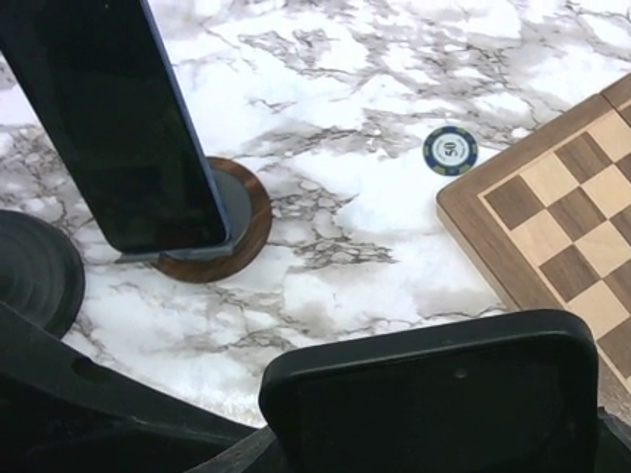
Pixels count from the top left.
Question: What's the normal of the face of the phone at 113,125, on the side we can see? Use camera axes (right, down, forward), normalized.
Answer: [-0.08, 0.54, -0.84]

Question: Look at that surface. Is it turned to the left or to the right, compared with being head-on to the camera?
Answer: To the left

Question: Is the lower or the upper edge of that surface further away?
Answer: The lower edge

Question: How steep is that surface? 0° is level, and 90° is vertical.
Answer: 58 deg

